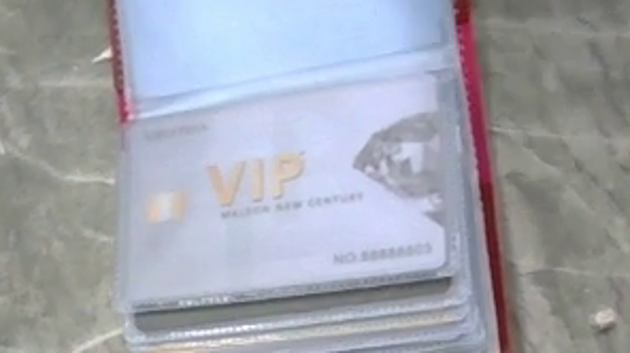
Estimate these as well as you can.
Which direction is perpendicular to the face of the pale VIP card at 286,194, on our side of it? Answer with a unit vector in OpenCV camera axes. (-0.29, -0.42, -0.86)
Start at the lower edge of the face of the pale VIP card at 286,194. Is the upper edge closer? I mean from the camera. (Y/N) N
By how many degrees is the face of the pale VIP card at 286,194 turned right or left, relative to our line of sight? 20 degrees left
